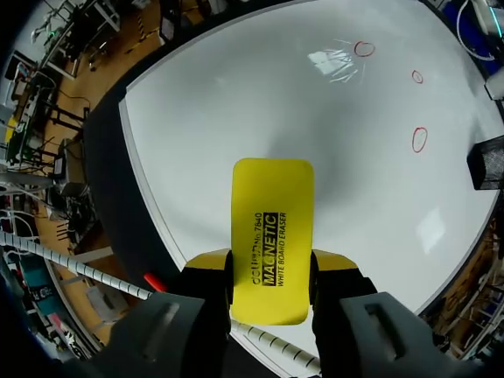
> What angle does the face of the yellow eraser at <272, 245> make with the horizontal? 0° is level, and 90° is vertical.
4 degrees
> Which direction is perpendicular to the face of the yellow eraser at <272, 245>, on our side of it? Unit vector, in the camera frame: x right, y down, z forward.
[-0.12, -0.08, -0.99]
